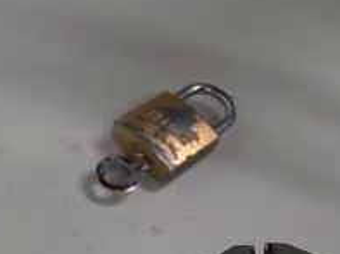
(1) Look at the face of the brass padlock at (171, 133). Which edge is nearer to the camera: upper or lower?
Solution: lower
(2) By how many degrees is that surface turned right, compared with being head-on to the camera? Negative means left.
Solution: 18
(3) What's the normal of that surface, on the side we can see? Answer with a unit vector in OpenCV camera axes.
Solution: (0.24, -0.61, -0.76)
